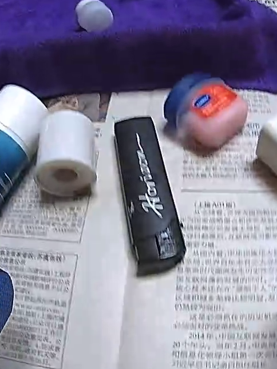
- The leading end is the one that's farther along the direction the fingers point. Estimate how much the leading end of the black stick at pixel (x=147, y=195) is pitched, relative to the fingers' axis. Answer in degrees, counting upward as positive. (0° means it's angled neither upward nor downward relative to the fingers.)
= 40
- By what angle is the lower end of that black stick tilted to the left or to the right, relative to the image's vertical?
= Right by 12 deg.
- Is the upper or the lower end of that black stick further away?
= Upper.
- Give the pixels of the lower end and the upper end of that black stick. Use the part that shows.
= (x=164, y=273) and (x=130, y=117)
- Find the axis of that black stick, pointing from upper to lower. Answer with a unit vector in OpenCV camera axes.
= [0.17, 0.82, -0.54]
